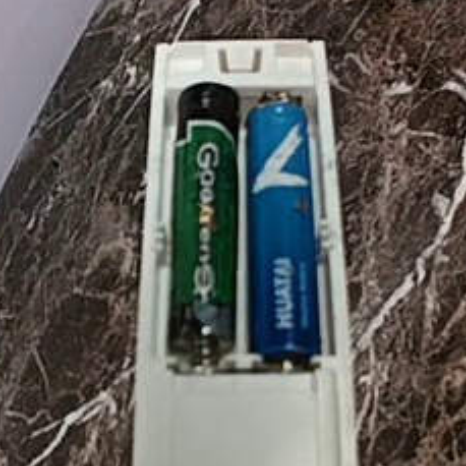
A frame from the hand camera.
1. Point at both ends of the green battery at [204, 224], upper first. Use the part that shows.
[205, 84] and [203, 365]
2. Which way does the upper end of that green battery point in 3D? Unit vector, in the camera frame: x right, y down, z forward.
(-0.01, -0.88, 0.47)
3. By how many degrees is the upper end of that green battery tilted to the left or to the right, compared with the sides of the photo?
0°
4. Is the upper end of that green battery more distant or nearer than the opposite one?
more distant
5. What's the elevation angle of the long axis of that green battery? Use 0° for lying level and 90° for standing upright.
4°
